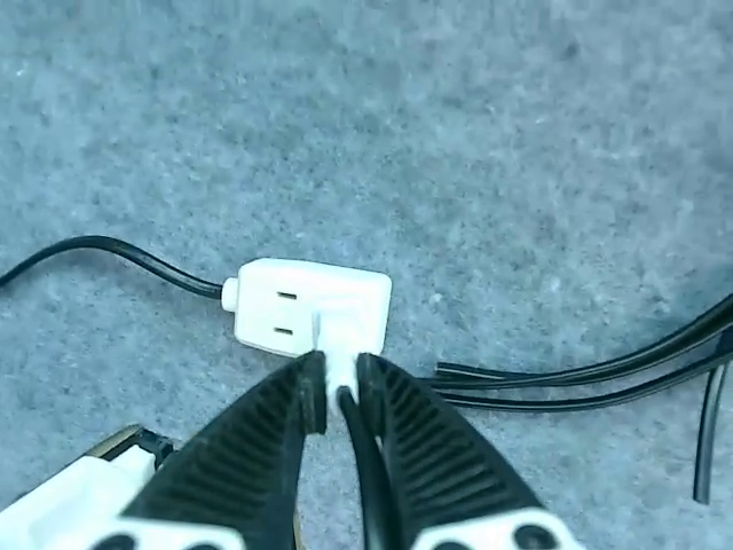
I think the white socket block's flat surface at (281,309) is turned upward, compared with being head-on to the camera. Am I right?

no

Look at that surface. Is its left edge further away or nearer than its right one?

further away

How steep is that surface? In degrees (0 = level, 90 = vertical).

4 degrees

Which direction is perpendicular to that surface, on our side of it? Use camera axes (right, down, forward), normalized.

x=-0.23, y=0.10, z=-0.97

